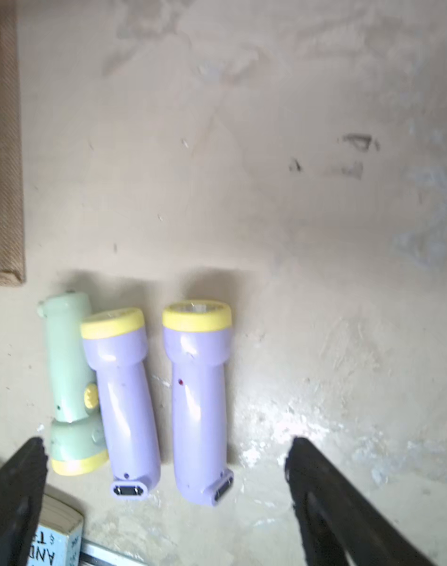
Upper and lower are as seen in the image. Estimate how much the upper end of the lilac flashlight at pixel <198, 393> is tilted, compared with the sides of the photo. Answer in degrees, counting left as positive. 2
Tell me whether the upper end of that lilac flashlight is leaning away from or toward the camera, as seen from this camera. toward
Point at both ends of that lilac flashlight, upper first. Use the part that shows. <195, 300> and <202, 505>
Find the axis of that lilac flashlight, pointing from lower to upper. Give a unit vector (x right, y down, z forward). x=-0.02, y=-0.99, z=-0.17
